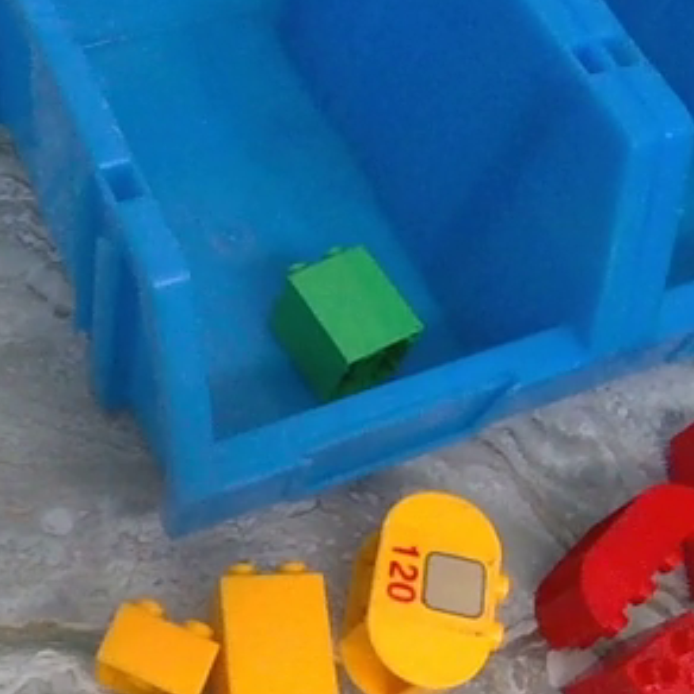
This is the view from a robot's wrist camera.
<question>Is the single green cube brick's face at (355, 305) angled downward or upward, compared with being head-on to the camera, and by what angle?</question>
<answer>35° up</answer>
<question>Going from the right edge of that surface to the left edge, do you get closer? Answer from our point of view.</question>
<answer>yes</answer>
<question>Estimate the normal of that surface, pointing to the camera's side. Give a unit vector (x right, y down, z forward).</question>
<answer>x=0.24, y=-0.53, z=-0.82</answer>
